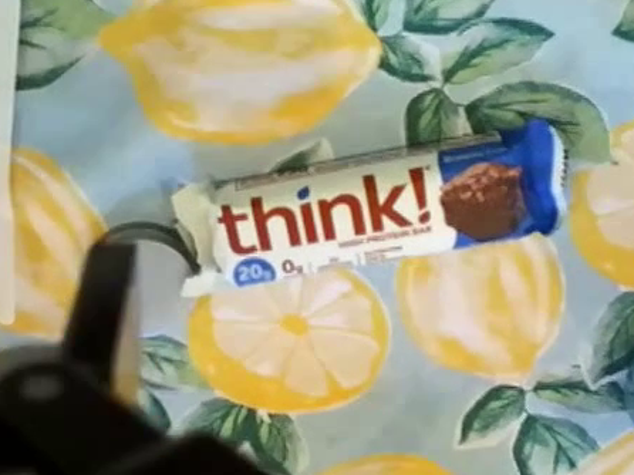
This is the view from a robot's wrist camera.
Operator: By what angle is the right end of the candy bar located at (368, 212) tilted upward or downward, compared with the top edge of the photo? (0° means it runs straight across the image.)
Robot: 10° up.
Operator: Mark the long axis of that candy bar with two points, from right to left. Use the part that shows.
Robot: (568, 178) and (177, 244)
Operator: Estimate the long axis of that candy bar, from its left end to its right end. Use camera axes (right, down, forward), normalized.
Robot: x=0.98, y=-0.17, z=-0.04
